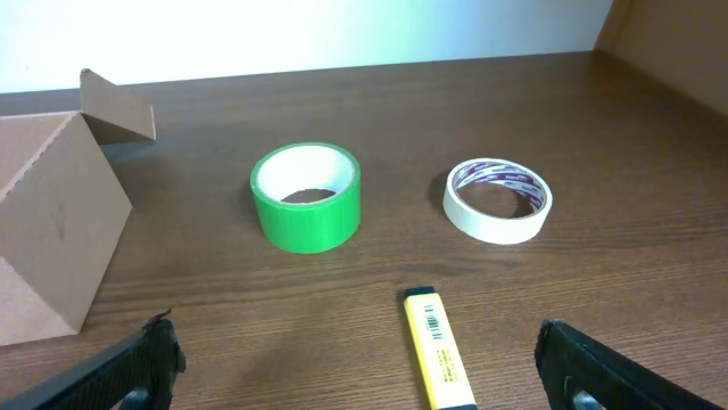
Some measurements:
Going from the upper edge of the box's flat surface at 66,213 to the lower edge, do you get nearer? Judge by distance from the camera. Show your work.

Normal (right, down, forward): (0.98, -0.10, 0.14)
Result: Yes.

